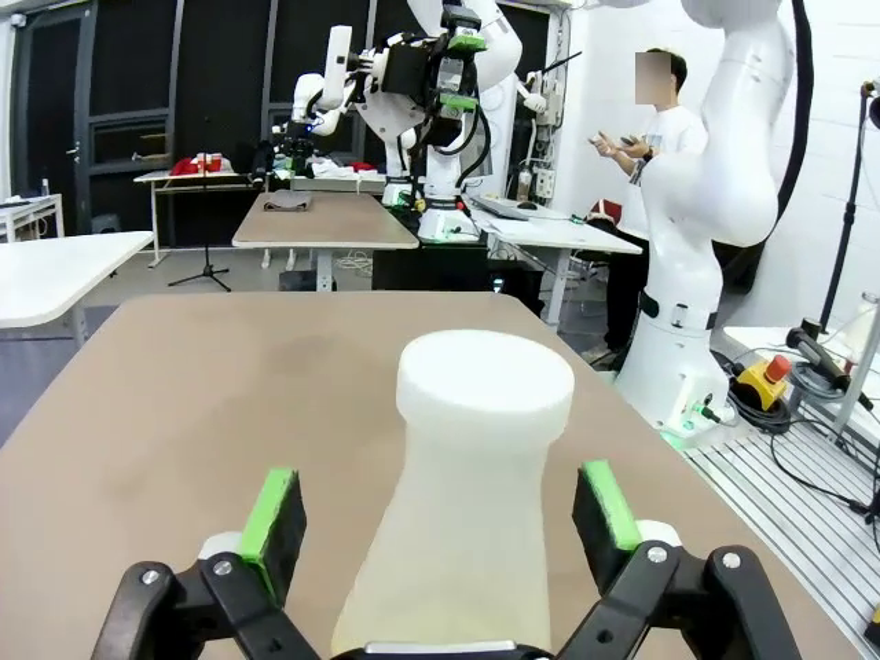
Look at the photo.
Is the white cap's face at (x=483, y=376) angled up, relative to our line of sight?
Yes
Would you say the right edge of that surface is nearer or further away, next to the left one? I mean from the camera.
Further away
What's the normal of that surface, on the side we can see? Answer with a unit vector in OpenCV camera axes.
(0.08, -0.91, -0.42)
